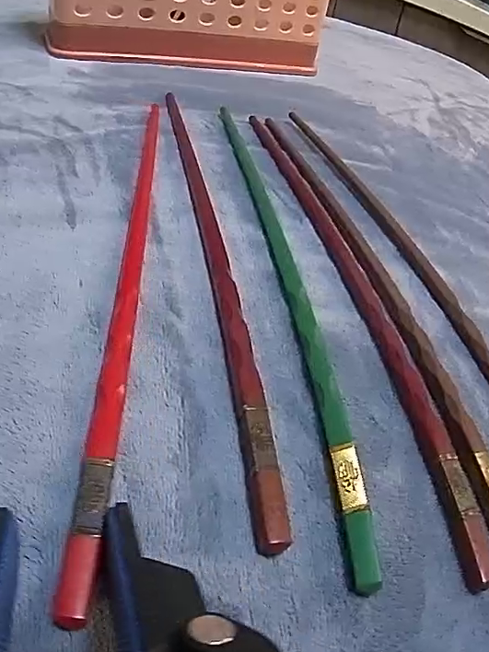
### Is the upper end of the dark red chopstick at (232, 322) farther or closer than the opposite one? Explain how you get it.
Ends: upper (168, 94); lower (275, 555)
Axis, lower to upper (right, down, forward): x=-0.18, y=-0.72, z=0.67
Result: farther

